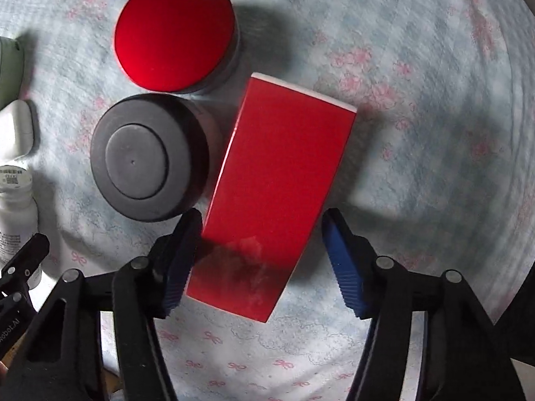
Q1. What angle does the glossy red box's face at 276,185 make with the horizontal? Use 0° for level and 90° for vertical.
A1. 3°.

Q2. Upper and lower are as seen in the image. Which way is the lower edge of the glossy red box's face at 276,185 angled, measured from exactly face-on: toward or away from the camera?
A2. Away.

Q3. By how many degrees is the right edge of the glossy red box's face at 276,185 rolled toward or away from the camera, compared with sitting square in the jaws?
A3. 3° toward.

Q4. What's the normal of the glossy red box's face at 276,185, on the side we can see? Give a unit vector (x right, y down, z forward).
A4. (-0.02, 0.34, -0.94)

